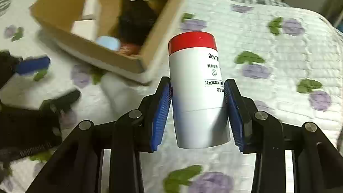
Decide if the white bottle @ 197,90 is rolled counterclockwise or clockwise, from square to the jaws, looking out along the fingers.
Counterclockwise.
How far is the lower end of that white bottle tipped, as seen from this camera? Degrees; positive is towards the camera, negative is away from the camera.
1
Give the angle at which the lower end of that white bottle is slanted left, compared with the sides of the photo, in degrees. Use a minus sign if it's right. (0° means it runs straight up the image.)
-8
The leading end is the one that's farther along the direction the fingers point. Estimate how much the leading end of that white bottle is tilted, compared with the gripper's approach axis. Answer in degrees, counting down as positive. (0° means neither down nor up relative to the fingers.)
-57
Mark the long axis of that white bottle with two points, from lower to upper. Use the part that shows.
205,147 and 189,31
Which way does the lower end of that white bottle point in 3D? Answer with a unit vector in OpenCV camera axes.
[0.12, 0.99, 0.01]
